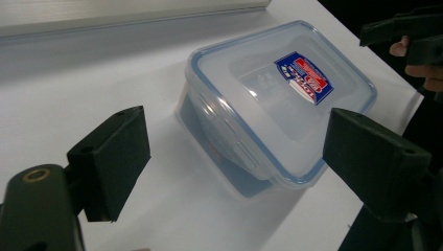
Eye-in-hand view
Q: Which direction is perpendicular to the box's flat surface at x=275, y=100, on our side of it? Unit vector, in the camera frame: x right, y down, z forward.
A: (0.37, -0.48, -0.80)
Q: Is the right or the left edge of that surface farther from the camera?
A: Right
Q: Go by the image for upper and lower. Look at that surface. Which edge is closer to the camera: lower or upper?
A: Lower
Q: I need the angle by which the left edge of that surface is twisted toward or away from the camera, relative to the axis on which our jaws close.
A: 22° toward
